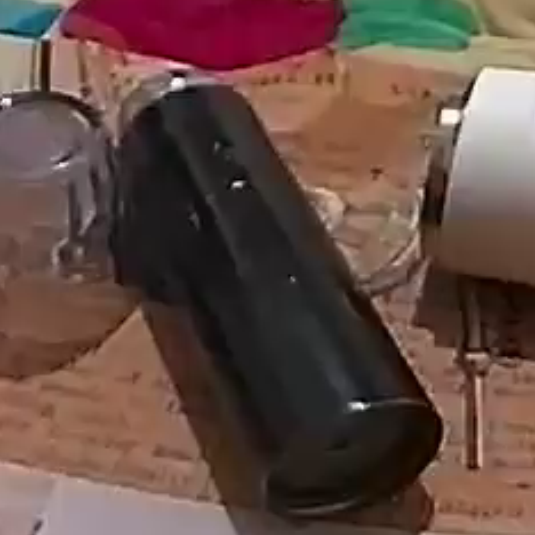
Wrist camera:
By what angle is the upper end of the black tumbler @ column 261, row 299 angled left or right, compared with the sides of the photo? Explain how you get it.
Ends: upper column 156, row 87; lower column 369, row 507
Result: 27 deg left
